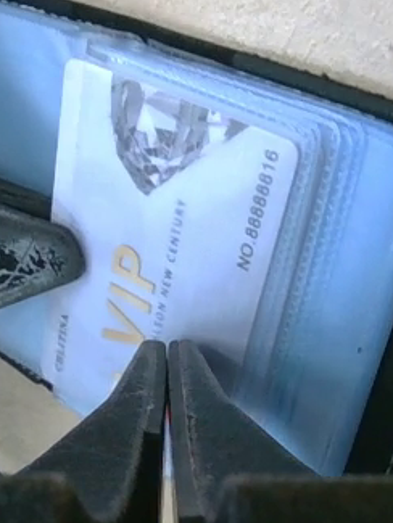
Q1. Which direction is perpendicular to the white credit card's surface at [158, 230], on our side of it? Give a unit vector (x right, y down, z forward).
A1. x=-0.55, y=0.29, z=-0.78

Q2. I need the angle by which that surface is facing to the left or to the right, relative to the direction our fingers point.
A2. 39 deg left

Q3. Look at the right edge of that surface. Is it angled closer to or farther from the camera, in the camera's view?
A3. Closer

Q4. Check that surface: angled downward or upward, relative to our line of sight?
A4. Down

